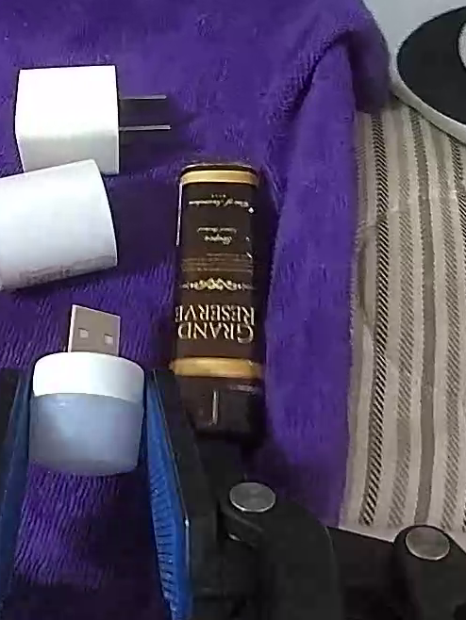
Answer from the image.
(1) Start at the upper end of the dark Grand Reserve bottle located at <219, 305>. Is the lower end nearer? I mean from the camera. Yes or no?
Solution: Yes.
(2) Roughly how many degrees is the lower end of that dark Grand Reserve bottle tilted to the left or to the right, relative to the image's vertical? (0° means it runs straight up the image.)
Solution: 1 degree left.
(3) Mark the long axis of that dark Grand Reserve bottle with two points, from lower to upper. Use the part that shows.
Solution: <214, 446> and <218, 163>
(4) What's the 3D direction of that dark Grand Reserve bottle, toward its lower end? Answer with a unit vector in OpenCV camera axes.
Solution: x=0.00, y=0.91, z=-0.42
